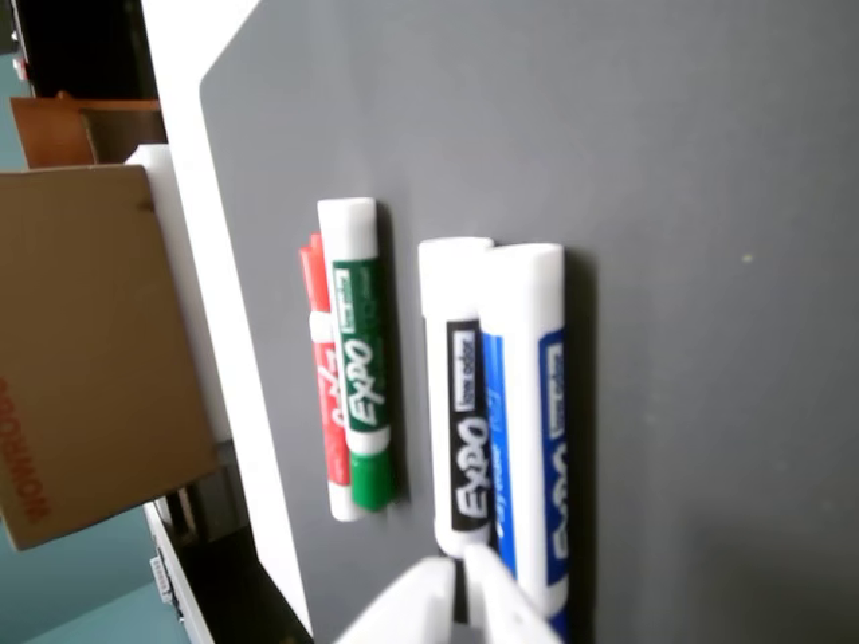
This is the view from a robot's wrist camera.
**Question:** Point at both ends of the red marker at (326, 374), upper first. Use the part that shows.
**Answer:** (309, 234) and (344, 522)

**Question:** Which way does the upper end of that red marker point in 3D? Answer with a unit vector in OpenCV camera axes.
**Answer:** x=-0.05, y=-0.96, z=-0.28

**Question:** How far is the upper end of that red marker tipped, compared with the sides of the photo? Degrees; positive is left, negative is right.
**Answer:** 7

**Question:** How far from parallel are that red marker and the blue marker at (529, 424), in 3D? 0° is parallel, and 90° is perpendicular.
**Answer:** 4°

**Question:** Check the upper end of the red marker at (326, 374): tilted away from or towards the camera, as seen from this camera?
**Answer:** Towards the camera

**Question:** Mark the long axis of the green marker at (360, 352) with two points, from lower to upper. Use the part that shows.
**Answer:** (375, 509) and (344, 199)

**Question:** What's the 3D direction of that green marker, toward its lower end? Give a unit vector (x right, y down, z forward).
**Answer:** x=0.05, y=0.95, z=0.31

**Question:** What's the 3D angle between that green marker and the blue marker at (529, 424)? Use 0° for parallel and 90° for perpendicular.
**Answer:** 5°

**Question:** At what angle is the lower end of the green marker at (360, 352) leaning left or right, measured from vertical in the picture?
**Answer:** Right by 6°

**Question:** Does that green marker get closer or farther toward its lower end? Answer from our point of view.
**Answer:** Farther

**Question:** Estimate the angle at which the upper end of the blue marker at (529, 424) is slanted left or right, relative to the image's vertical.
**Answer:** Left by 3°

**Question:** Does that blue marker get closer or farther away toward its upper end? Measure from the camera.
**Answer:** Closer

